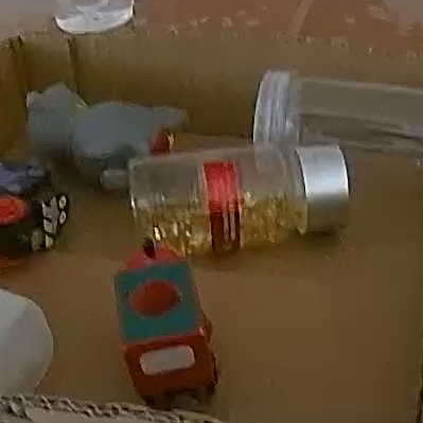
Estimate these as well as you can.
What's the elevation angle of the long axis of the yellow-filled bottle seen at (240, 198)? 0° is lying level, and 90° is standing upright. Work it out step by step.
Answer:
Ends: left (131, 212); right (349, 188)
Axis, right to left (right, down, forward): x=-0.99, y=0.11, z=-0.10
Up: x=-0.06, y=-0.78, z=-0.62
Result: 2°
